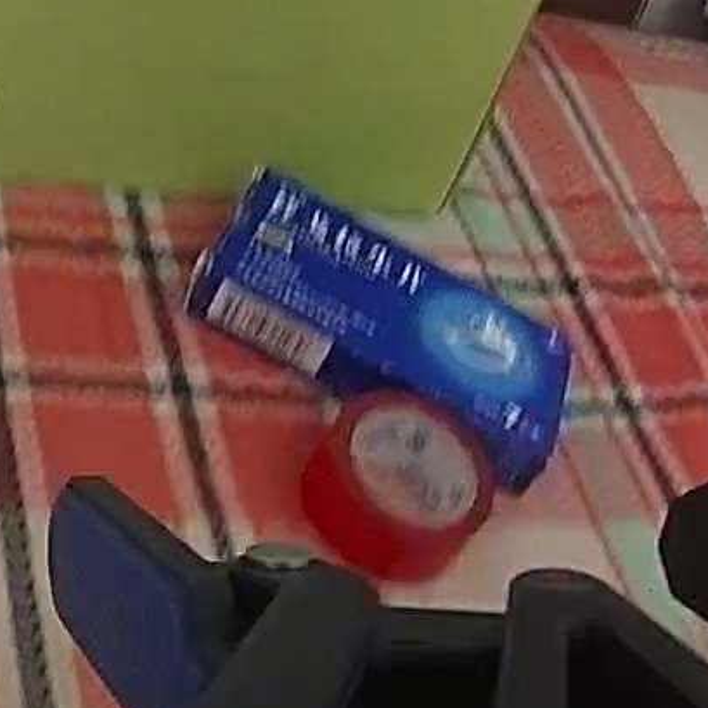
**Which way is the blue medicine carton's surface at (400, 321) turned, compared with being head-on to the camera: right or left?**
Right.

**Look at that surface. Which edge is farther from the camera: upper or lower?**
Upper.

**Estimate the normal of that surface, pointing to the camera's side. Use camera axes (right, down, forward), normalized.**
[0.42, -0.65, -0.63]

